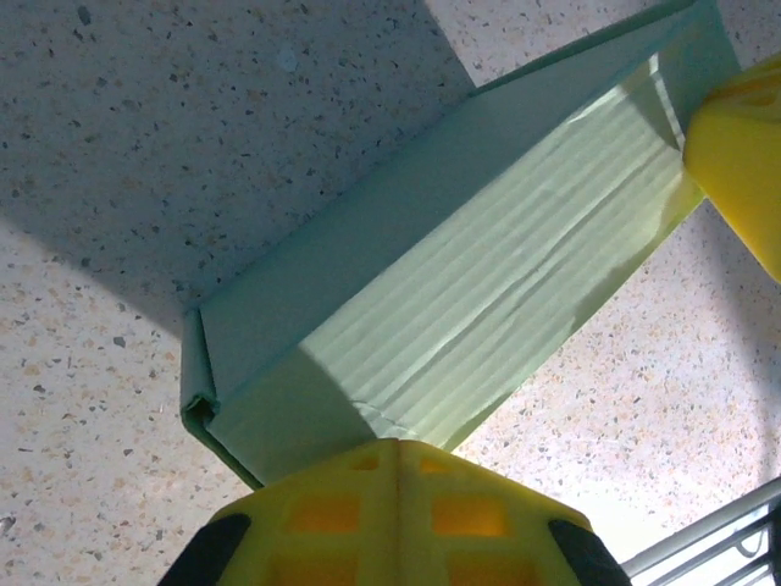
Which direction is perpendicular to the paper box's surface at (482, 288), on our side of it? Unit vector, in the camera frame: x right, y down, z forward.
x=0.37, y=0.08, z=-0.93
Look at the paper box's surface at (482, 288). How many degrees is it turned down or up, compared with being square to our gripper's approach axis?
up by 22°
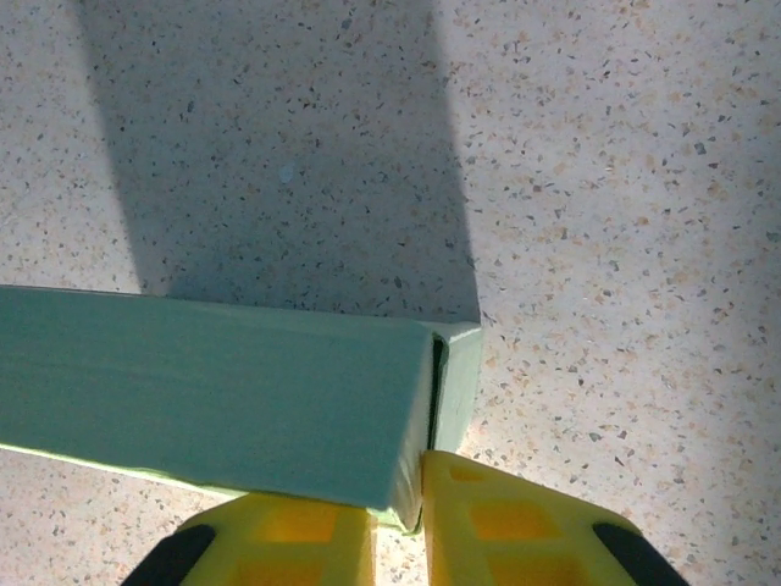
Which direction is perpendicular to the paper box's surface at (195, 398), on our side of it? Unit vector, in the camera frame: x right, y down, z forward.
x=-0.12, y=-0.73, z=-0.67
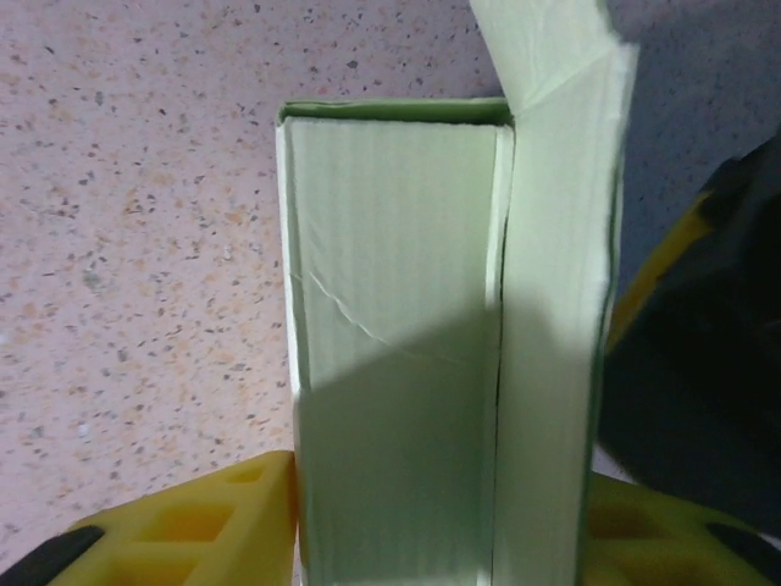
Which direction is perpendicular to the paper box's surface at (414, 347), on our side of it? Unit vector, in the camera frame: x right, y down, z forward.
x=0.05, y=0.16, z=-0.99
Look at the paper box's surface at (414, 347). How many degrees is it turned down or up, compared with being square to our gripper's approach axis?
up by 17°
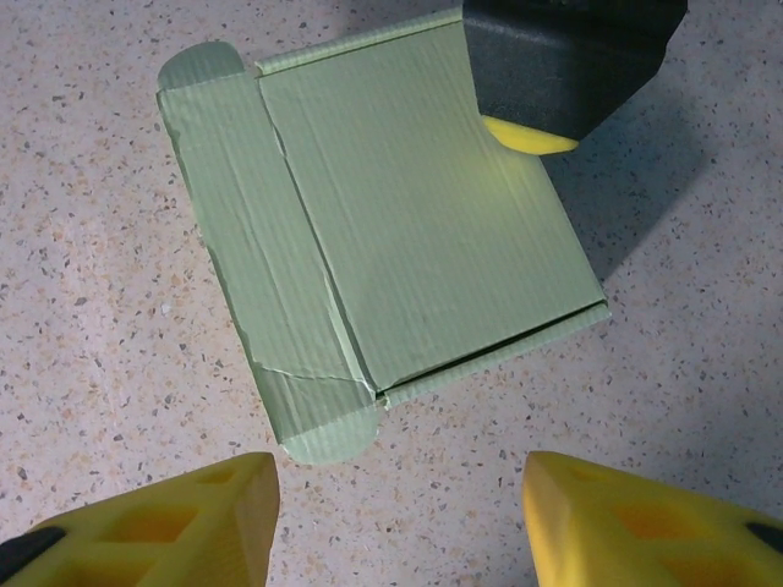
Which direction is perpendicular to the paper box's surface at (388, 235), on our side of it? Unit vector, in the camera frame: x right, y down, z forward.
x=0.13, y=-0.24, z=-0.96
